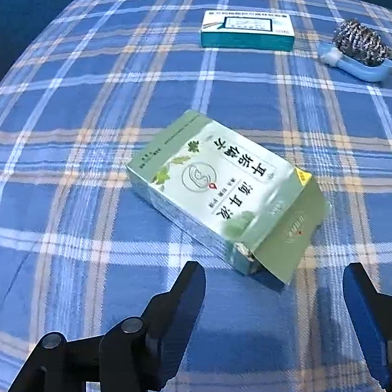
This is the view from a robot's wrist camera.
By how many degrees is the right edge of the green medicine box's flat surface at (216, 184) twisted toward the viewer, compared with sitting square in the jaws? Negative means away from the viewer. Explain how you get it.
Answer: Normal (right, down, forward): (-0.07, -0.51, -0.86)
Line between the fingertips: (0.97, 0.01, -0.26)
Result: -9
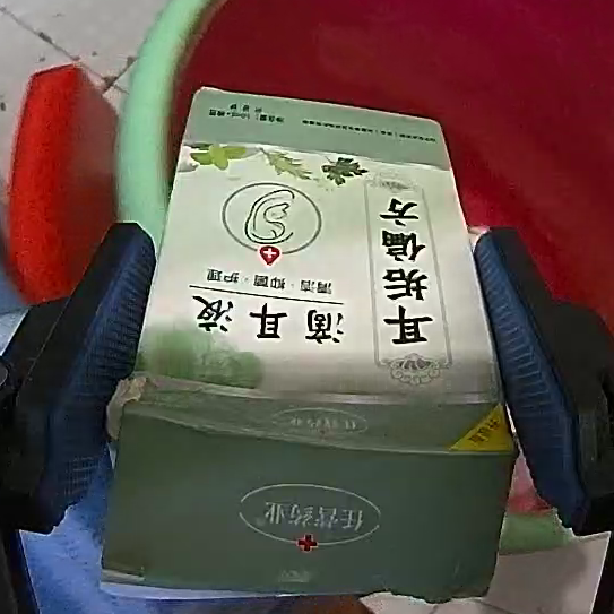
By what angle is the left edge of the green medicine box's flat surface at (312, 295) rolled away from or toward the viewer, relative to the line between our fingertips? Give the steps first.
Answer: Normal (right, down, forward): (0.10, -0.56, -0.82)
Line between the fingertips: (1.00, 0.01, -0.01)
Result: 6° toward the viewer
